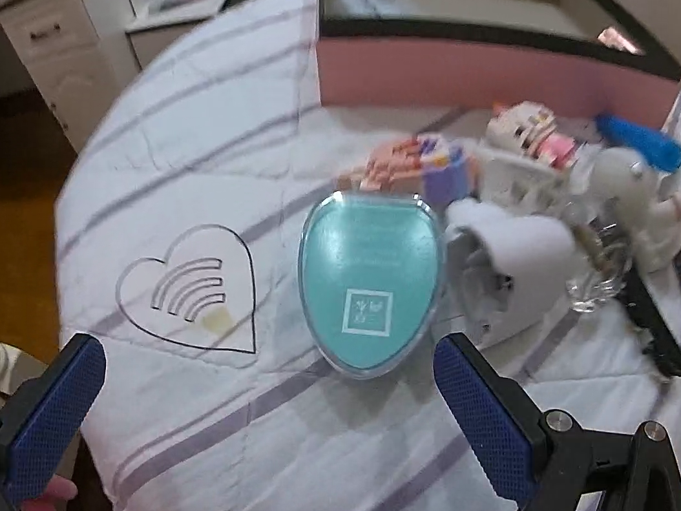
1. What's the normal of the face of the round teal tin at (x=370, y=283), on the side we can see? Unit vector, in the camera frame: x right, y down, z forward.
(-0.03, -0.45, -0.89)
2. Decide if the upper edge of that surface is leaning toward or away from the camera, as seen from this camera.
away from the camera
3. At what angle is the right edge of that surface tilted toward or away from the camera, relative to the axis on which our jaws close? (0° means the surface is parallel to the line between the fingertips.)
12 degrees toward the camera
